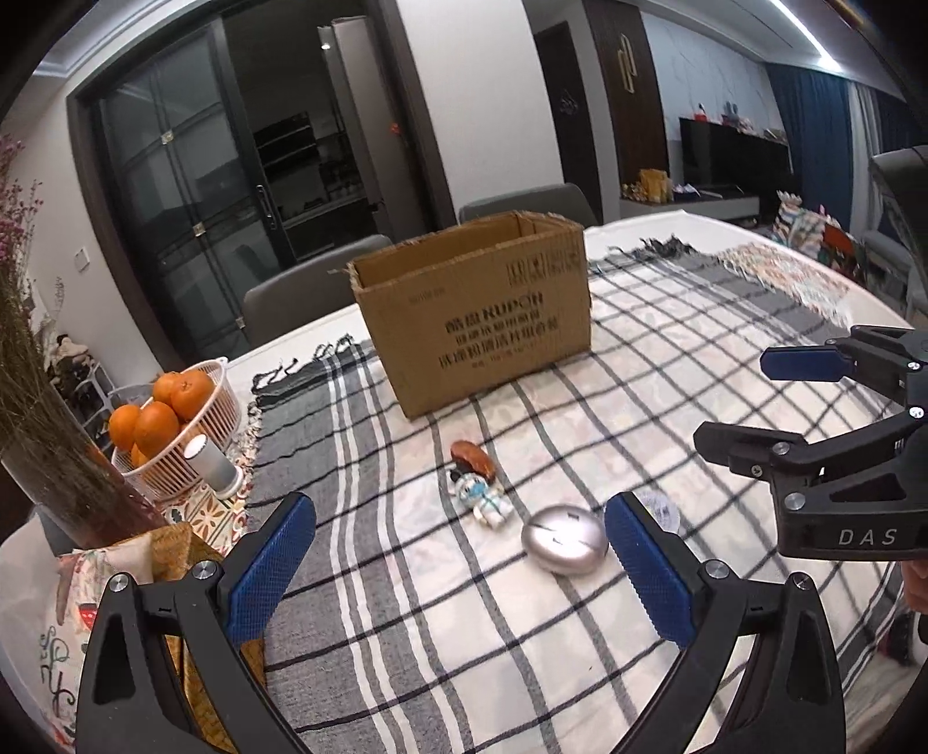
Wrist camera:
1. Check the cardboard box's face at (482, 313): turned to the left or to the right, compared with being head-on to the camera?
To the right.
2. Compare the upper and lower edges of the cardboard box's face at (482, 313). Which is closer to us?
The upper edge.
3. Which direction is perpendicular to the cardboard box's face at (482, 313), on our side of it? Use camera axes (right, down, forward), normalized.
(0.31, 0.51, -0.80)
